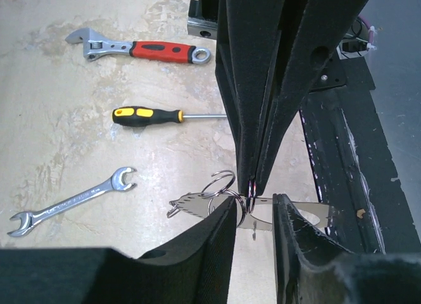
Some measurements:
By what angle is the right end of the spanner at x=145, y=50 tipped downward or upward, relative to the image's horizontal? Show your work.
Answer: Ends: right x=210, y=56; left x=65, y=42
Result: Downward by 6 deg.
